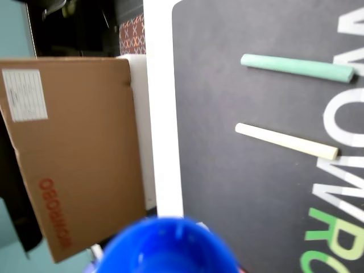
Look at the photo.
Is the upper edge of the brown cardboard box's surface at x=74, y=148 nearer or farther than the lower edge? Nearer.
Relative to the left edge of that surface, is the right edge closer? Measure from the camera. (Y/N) N
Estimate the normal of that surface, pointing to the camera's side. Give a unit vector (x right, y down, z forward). x=0.63, y=0.26, z=-0.73
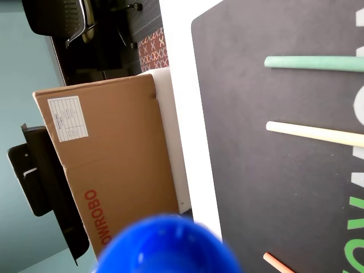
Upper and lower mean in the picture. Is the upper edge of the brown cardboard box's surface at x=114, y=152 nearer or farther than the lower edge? Nearer.
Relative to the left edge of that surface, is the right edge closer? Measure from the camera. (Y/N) N
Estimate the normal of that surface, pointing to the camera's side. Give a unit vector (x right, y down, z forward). x=0.57, y=0.19, z=-0.80
